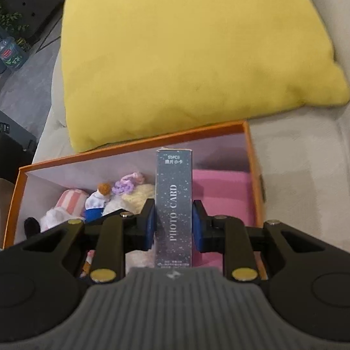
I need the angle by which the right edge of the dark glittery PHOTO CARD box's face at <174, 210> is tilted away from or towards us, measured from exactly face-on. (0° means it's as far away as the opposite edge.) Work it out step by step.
Normal (right, down, forward): (-0.02, -0.19, -0.98)
Result: 2° towards.

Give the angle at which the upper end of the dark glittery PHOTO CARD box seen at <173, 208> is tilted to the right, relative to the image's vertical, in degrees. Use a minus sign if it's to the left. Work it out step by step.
Ends: upper <173, 148>; lower <174, 267>
Result: 0

